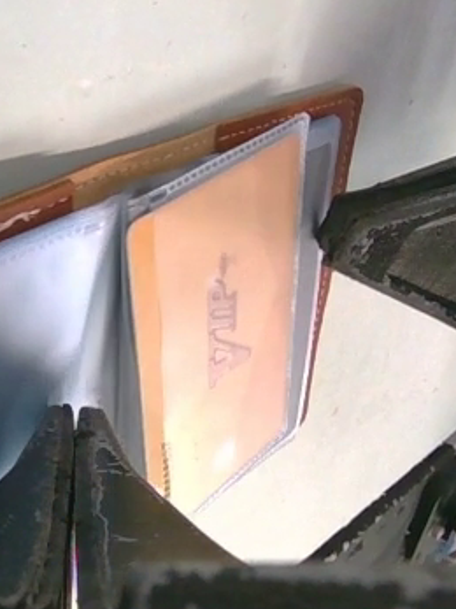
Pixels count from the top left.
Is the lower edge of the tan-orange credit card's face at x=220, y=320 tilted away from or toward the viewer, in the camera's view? Away from the viewer
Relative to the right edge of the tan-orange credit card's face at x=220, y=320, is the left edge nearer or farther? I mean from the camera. Nearer
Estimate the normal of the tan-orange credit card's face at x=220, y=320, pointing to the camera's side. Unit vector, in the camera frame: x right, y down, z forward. (0.81, 0.32, -0.49)
